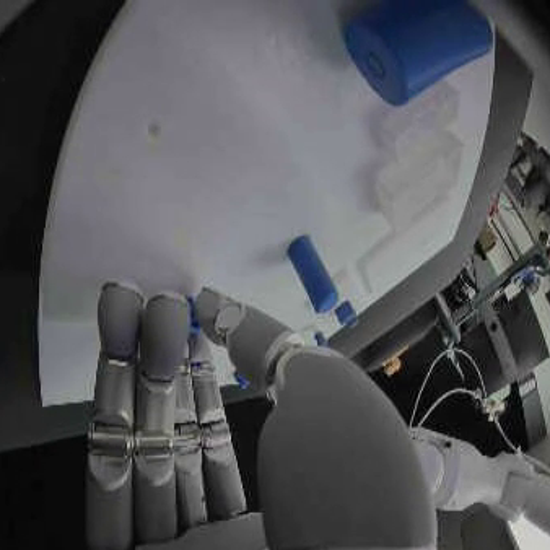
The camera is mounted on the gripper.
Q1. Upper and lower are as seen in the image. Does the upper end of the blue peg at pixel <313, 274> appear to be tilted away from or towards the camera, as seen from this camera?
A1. away

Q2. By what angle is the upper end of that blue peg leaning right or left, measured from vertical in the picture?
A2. 29° left

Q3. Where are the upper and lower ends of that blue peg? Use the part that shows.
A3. <293, 239> and <331, 310>

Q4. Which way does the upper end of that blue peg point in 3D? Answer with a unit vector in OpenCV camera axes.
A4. x=-0.44, y=-0.72, z=0.53

